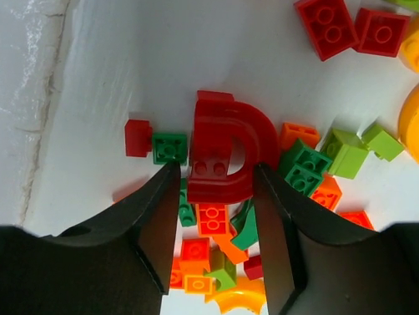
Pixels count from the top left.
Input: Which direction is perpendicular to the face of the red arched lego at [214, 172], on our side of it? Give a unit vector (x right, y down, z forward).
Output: (0.19, 0.32, -0.93)
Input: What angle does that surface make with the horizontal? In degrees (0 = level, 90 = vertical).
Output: 19°
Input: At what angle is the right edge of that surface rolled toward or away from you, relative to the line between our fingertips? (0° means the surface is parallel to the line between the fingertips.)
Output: 12° away from me
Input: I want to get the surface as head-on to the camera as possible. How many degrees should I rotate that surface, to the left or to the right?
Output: turn it 13° to the left
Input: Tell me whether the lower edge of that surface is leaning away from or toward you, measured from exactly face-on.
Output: away from me
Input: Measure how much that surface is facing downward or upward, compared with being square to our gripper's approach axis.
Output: 36° upward
